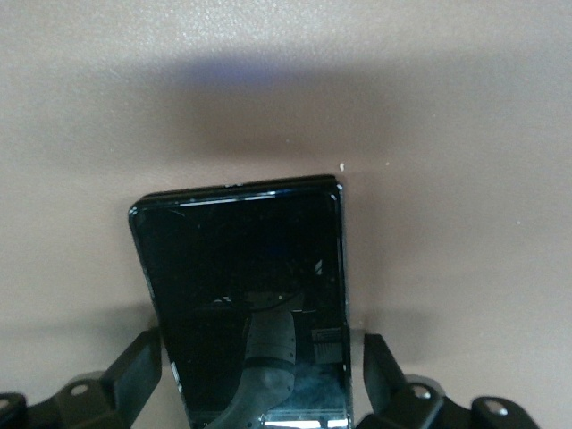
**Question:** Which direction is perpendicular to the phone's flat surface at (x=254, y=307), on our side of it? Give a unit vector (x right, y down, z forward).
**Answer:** (0.00, 0.35, -0.94)

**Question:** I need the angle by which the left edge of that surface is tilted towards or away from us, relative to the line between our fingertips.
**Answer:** 0 degrees

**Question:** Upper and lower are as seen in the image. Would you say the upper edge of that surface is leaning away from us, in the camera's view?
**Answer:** nope

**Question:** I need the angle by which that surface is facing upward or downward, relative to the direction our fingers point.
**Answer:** downward by 14 degrees

